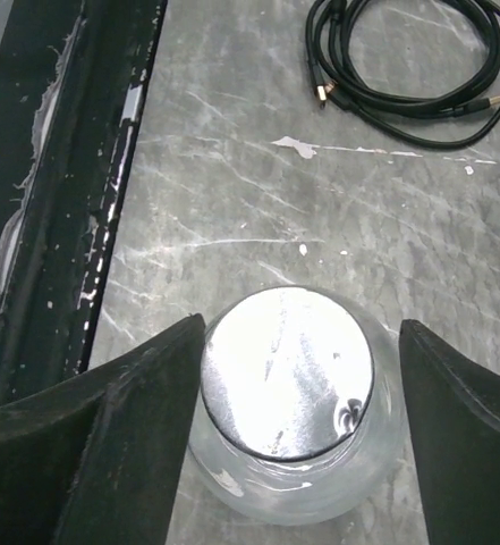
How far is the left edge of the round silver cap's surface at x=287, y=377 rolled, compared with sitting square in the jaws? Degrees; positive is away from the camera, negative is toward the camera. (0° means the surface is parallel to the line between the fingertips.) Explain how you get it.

Normal (right, down, forward): (-0.13, -0.30, -0.95)
Line between the fingertips: (0.99, 0.00, -0.14)
Result: 0

